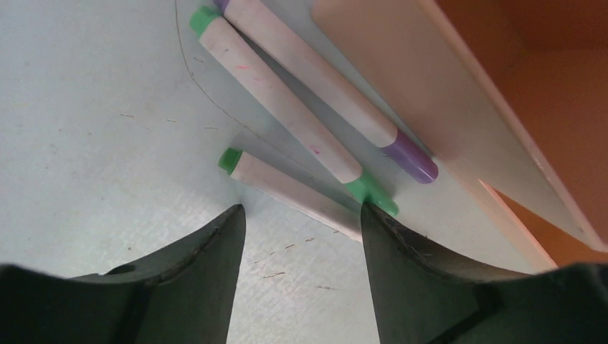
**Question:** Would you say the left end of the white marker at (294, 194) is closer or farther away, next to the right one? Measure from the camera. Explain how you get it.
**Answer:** Ends: left (222, 154); right (366, 233)
Axis, right to left (right, down, forward): [-0.81, -0.48, -0.34]
Result: closer

